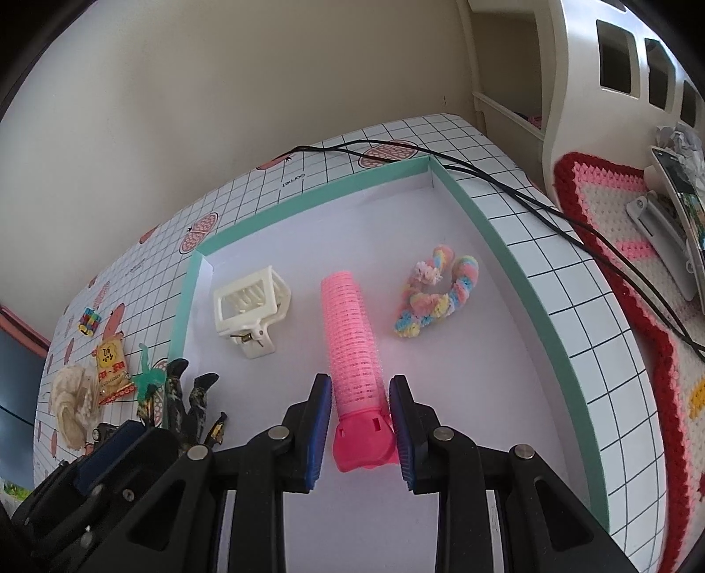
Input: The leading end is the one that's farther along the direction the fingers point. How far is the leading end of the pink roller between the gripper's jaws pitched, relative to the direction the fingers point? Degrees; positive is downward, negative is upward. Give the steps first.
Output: Ends: upper (337, 272); lower (371, 467)
Axis, lower to upper (right, down, forward): [-0.15, -0.75, 0.64]
Fingers: [0.02, -0.17, 0.99]
Result: -40
